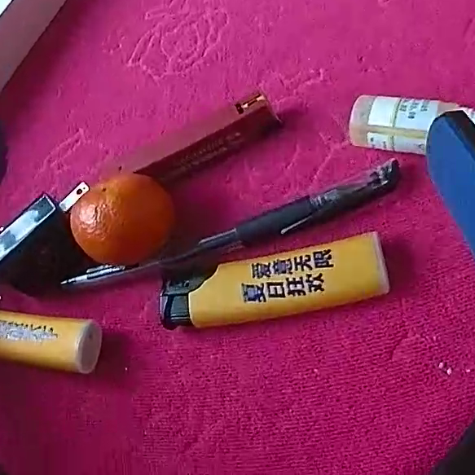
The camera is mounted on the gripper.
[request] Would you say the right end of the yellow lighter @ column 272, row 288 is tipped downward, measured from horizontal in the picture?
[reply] No
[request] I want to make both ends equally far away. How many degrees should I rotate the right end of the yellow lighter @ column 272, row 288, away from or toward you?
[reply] Turn it 15 degrees away from me
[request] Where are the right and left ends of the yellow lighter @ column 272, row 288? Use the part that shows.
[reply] column 384, row 258 and column 158, row 307
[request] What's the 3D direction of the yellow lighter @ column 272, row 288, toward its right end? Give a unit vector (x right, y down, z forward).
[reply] x=0.93, y=-0.22, z=-0.28
